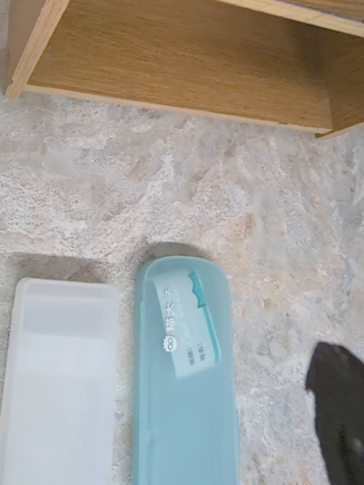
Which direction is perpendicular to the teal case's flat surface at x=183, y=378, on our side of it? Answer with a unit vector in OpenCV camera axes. (0.48, -0.04, -0.88)
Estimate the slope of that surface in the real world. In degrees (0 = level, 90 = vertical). 3°.
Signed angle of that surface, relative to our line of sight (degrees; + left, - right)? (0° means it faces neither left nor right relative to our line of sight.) -29
